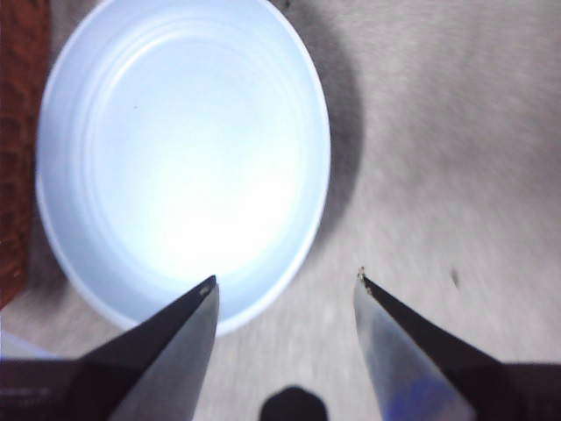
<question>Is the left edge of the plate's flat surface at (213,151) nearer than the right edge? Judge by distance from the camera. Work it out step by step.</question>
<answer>Normal (right, down, forward): x=-0.39, y=0.02, z=-0.92
Result: no</answer>
